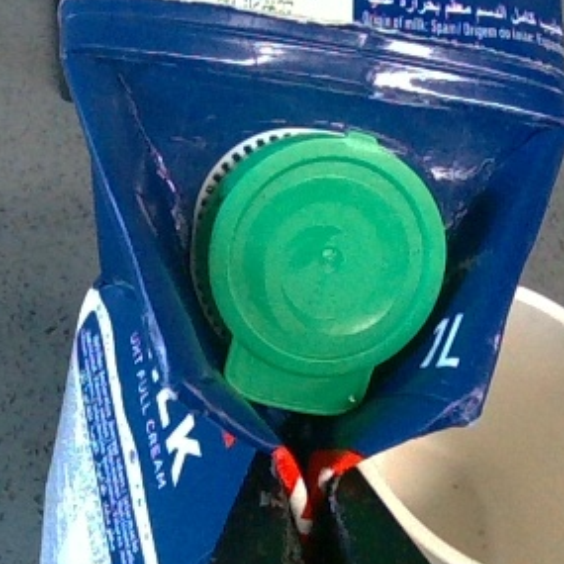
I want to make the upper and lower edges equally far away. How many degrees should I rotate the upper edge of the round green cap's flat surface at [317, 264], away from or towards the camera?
0 degrees
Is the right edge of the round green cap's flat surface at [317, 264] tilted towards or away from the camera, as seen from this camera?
away
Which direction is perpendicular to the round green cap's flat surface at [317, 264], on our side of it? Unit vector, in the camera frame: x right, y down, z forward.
[0.19, 0.03, -0.98]
